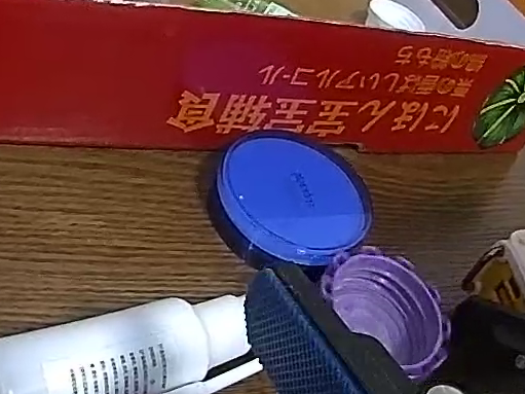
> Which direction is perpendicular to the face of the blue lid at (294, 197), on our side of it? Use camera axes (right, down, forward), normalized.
(0.36, -0.67, -0.65)
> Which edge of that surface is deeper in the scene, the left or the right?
the right edge
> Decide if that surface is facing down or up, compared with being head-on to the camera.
up
